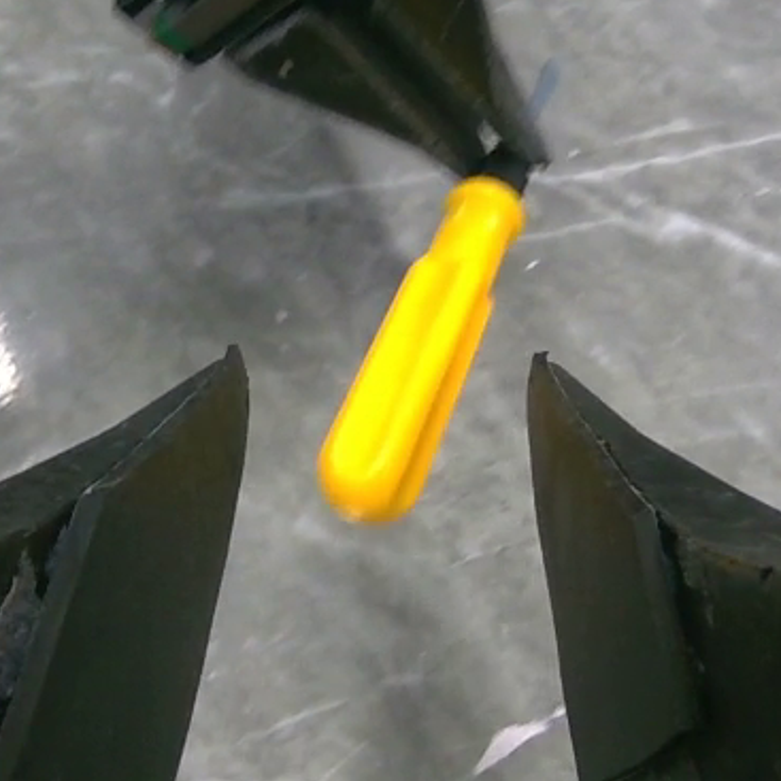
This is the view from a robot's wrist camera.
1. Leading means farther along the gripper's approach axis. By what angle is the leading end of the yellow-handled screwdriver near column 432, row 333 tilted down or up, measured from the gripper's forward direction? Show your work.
Ends: upper column 509, row 149; lower column 352, row 520
Axis, lower to upper (right, down, forward): (0.34, -0.77, 0.53)
Fingers: (0.02, -0.85, 0.53)
Result: 3° down
